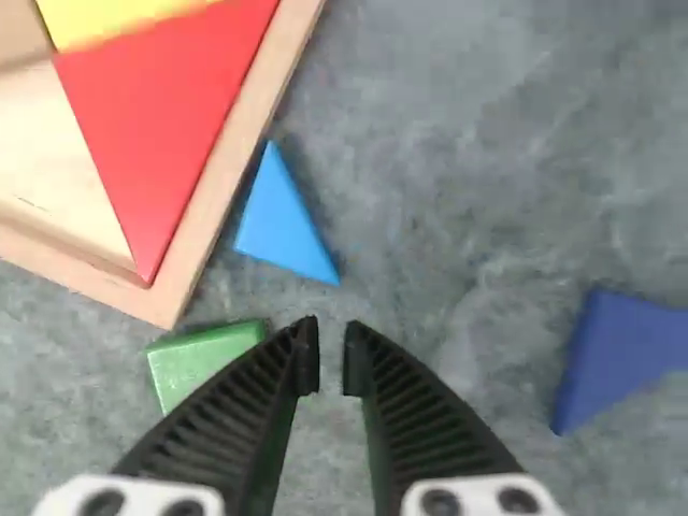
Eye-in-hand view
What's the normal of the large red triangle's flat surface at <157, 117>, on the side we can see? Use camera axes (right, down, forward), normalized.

(0.03, 0.10, -0.99)

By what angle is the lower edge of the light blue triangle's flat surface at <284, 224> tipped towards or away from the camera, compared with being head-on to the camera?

away from the camera by 6 deg

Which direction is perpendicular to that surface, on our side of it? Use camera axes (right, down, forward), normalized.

(0.02, 0.18, -0.98)

